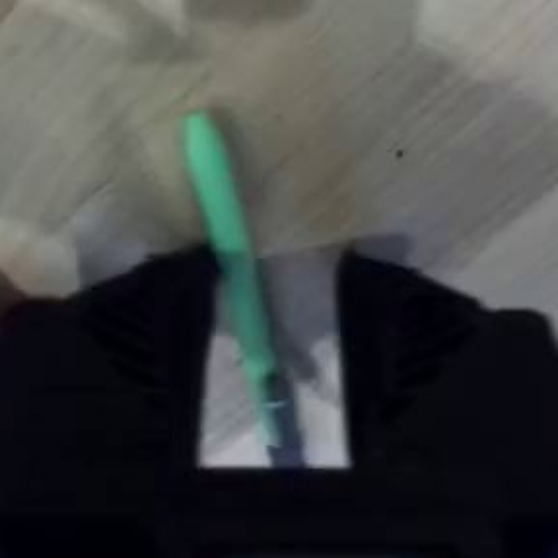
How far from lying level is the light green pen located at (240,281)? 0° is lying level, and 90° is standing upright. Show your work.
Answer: Ends: upper (199,112); lower (282,457)
Axis, lower to upper (right, down, forward): [-0.17, -0.82, -0.54]
Up: [0.04, 0.56, -0.83]
Result: 1°.
